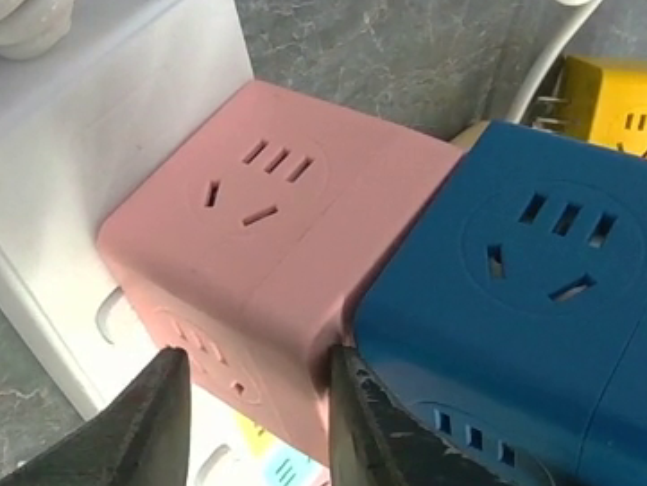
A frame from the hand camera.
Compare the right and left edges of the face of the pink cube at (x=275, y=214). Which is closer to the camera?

Right

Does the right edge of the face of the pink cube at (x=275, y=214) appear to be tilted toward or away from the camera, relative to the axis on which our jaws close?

Toward

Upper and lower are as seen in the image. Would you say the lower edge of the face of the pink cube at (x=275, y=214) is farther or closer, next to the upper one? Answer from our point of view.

Closer

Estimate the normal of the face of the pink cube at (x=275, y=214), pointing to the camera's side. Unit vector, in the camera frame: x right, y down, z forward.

(-0.15, -0.61, -0.78)

